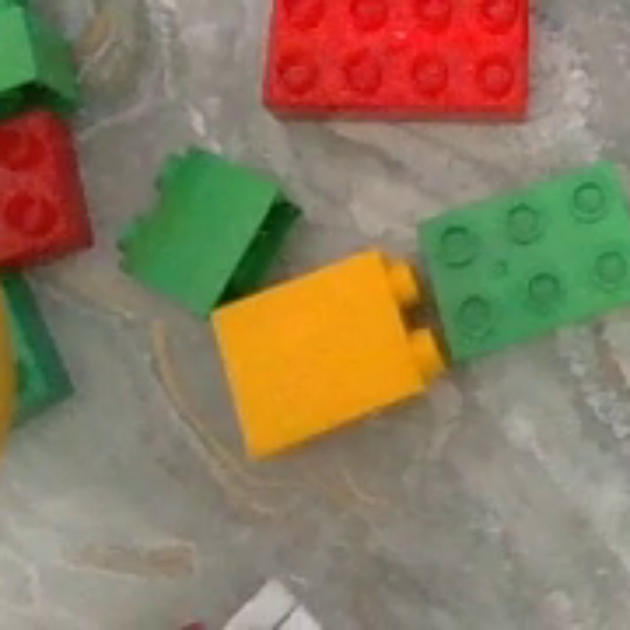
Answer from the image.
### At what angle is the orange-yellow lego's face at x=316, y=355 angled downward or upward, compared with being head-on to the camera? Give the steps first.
Normal (right, down, forward): x=-0.15, y=-0.08, z=-0.99
Result: up by 3°

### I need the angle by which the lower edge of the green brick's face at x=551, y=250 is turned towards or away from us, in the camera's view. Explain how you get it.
Normal (right, down, forward): x=-0.16, y=-0.07, z=-0.98
Result: towards by 6°

